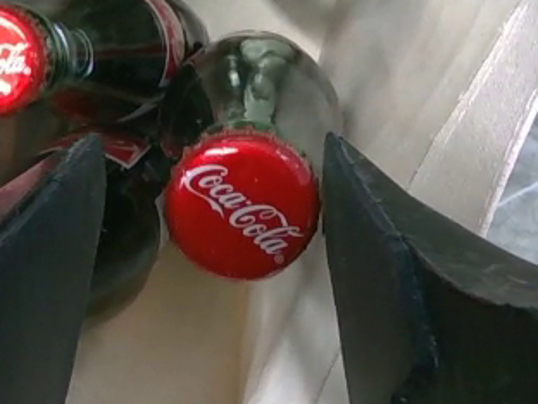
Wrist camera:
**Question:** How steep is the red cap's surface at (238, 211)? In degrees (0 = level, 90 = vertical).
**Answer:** 2 degrees.

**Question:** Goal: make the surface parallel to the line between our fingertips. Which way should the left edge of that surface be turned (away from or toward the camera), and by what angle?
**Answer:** Turn it 3 degrees toward the camera.

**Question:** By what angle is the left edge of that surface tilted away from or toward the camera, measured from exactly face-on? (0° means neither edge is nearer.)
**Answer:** 4 degrees away from the camera.

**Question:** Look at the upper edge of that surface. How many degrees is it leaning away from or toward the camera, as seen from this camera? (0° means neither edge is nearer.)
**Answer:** 16 degrees toward the camera.

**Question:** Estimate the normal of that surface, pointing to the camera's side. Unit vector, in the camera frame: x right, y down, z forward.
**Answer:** x=-0.02, y=0.26, z=-0.97

